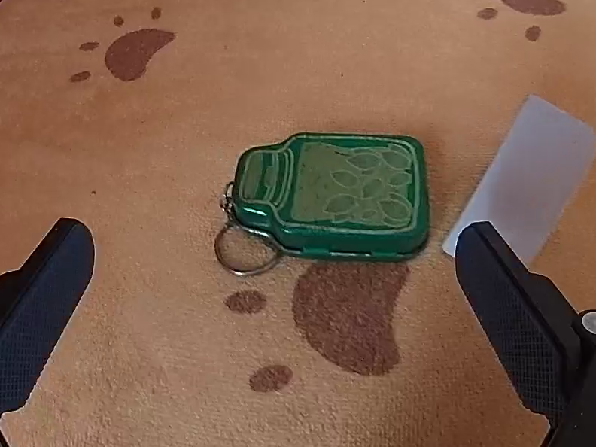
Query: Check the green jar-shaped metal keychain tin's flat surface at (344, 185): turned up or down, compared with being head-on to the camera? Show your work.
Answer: Normal (right, down, forward): (-0.05, -0.46, -0.88)
Result: Up
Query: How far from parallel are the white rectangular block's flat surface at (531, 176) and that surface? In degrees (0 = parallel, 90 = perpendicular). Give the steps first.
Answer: Normal (right, down, forward): (-0.52, 0.12, -0.84)
Other normal: (-0.05, -0.46, -0.88)
Result: 44 degrees
